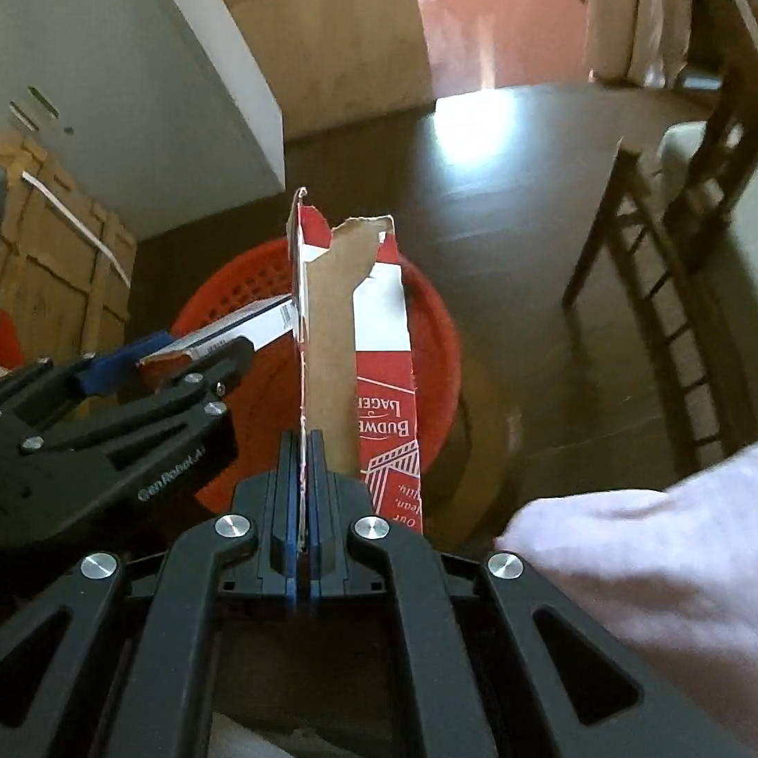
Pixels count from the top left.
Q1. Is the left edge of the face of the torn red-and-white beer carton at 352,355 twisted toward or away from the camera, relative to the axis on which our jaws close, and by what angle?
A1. 6 degrees toward the camera.

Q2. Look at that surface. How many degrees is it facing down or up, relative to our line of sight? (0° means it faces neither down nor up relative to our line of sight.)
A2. 18 degrees up.

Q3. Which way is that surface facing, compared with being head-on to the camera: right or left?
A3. Right.

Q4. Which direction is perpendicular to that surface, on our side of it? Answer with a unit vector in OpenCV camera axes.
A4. x=0.28, y=-0.25, z=-0.93

